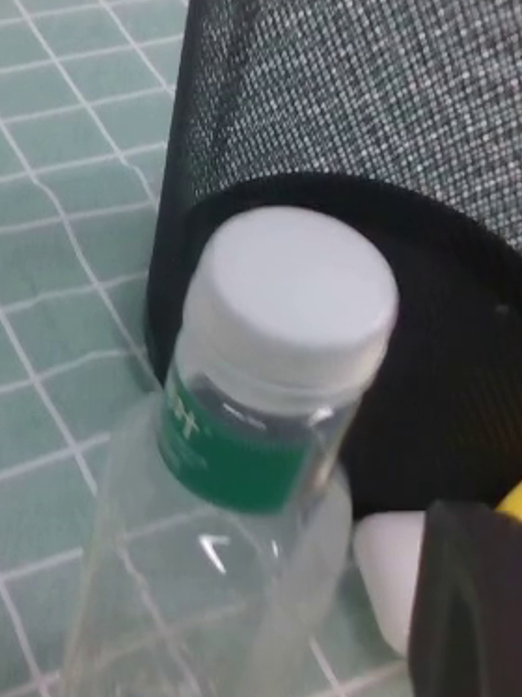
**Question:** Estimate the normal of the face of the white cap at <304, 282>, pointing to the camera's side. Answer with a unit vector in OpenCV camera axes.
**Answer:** (0.20, -0.62, -0.75)

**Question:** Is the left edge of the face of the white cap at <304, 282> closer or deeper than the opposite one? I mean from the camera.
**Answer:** Closer

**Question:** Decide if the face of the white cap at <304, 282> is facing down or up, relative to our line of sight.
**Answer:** Up

